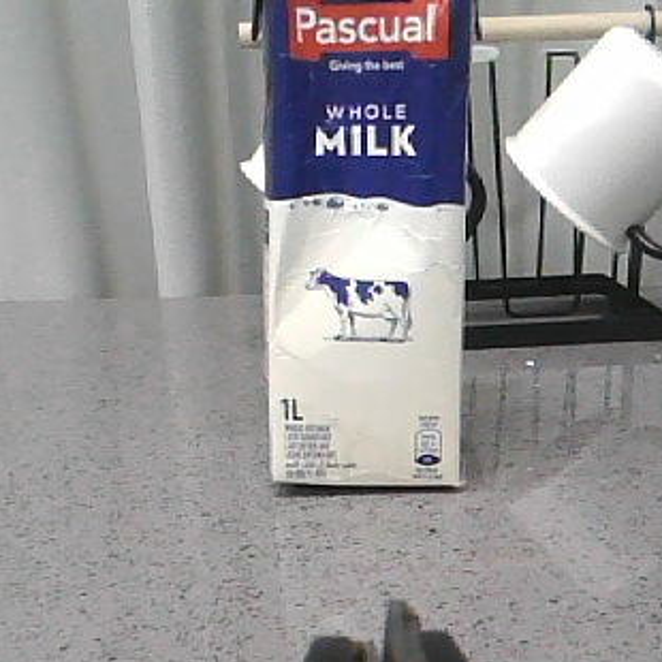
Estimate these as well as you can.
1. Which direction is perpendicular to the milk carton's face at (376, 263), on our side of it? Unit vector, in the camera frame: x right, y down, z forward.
(-0.09, 0.22, -0.97)
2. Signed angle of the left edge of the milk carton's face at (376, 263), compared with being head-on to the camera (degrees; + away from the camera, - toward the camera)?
3
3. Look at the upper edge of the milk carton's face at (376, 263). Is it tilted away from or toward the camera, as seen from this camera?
Toward the camera.
